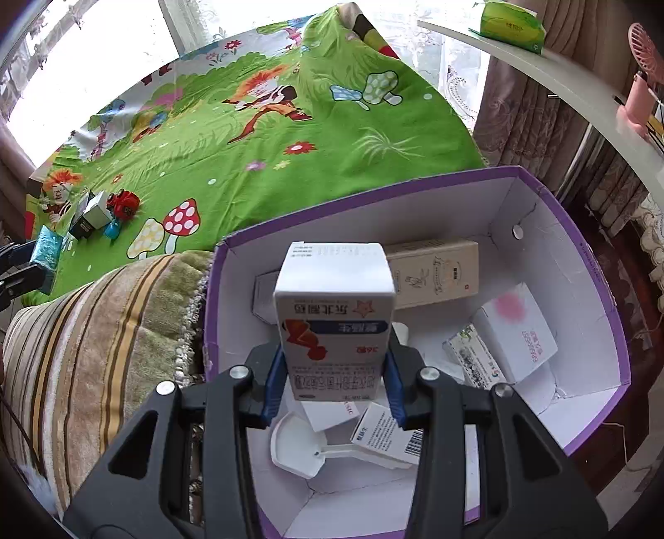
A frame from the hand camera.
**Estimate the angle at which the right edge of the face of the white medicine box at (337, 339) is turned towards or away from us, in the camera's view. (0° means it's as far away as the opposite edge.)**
0°

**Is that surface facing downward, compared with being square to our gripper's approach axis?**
yes

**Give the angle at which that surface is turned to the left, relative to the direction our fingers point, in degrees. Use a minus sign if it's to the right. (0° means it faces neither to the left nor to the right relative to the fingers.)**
0

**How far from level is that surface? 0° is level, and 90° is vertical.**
55°

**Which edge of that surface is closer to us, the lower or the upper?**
upper

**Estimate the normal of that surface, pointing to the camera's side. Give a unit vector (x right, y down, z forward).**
(-0.02, 0.44, -0.90)

